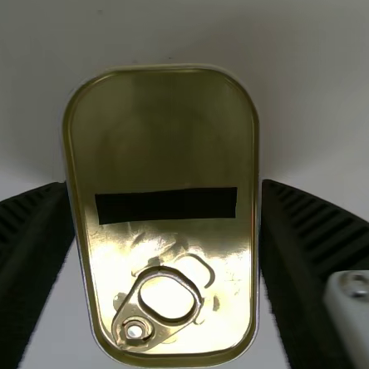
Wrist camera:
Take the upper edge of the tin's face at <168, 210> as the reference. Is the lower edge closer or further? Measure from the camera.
Further
